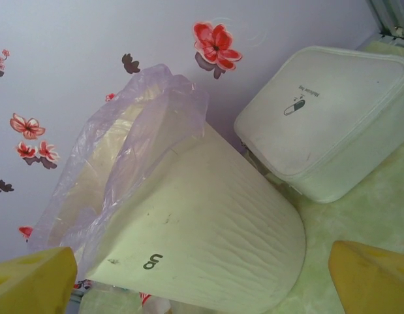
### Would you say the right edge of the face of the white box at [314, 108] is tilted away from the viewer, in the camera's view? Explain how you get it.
Normal (right, down, forward): x=-0.70, y=-0.52, z=-0.49
Result: No

